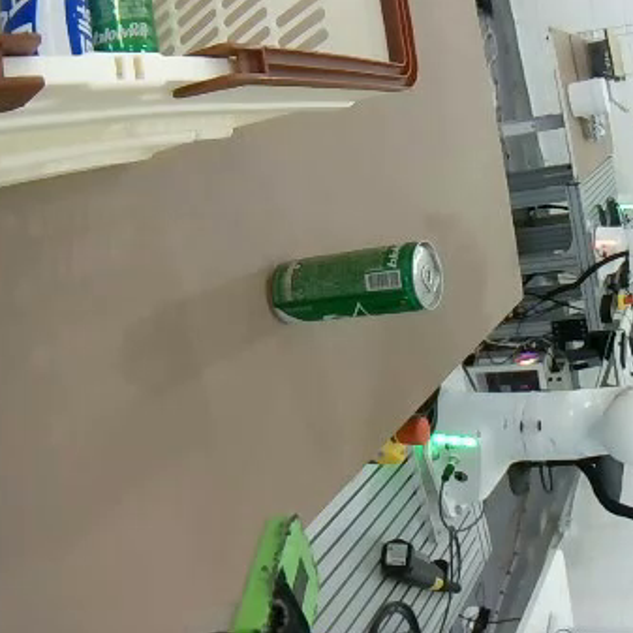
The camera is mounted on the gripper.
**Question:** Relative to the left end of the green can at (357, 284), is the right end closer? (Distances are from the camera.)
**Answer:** Yes

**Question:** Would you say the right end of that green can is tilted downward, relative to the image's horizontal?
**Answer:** No

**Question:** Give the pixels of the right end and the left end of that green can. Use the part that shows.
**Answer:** (442, 271) and (272, 298)

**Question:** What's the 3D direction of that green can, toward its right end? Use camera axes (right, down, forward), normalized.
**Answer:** (0.80, -0.11, -0.59)

